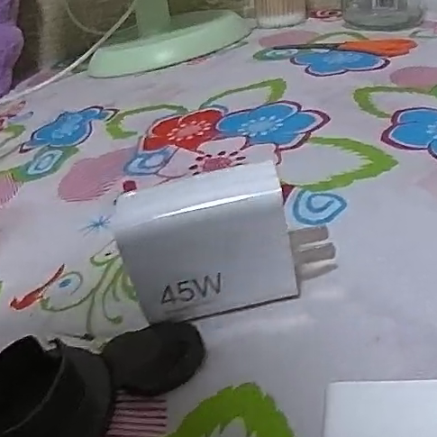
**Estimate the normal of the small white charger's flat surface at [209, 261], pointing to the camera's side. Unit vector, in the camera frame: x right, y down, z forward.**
x=0.03, y=0.49, z=-0.87

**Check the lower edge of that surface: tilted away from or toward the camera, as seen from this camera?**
away

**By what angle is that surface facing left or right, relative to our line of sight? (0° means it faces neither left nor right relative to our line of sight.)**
right by 2°

